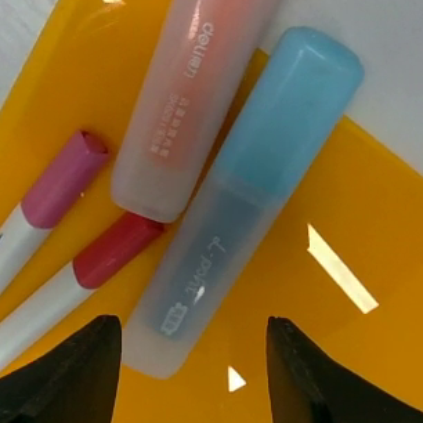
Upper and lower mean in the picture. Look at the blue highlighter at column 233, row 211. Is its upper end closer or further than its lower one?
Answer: Closer
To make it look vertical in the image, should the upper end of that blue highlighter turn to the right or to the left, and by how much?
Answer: Turn it 30° left
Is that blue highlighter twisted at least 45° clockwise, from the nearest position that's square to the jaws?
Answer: No
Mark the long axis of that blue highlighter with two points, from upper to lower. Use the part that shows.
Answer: column 334, row 40 and column 139, row 372
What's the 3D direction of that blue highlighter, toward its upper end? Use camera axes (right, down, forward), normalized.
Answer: x=0.46, y=-0.81, z=-0.37
